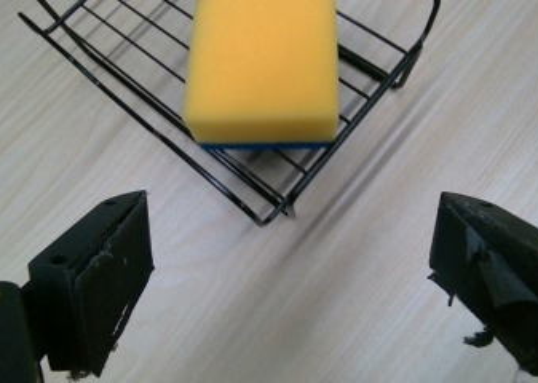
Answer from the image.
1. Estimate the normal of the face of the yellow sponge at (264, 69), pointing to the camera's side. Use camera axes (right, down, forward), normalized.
[-0.07, -0.27, -0.96]
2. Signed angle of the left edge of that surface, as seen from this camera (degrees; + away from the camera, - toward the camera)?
6
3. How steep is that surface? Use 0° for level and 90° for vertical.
2°.
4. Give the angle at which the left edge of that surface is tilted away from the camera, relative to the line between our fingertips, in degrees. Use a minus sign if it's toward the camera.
6
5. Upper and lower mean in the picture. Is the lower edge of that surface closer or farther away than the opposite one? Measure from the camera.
Closer.
